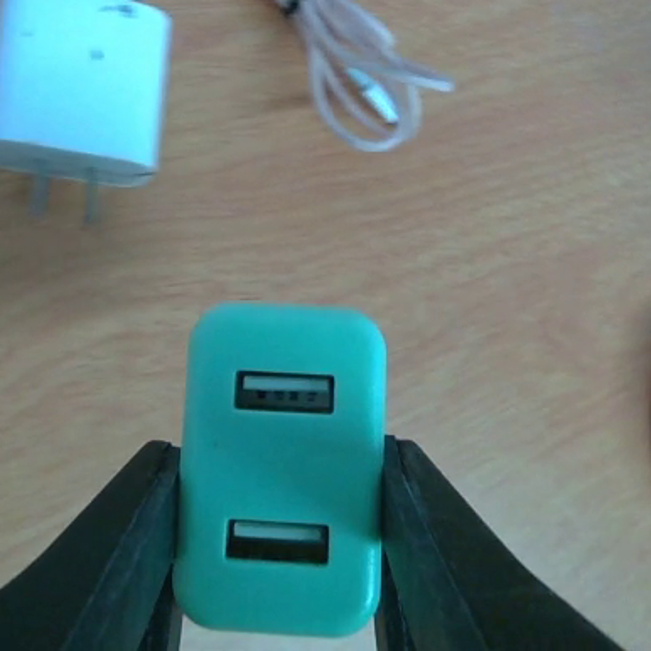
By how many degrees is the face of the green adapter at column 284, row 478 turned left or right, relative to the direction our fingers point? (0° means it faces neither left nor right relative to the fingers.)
Left by 1 degree.
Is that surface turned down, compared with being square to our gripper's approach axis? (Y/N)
N
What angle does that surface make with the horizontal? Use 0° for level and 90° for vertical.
26 degrees.
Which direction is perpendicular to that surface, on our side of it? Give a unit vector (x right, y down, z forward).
(0.05, -0.06, -1.00)
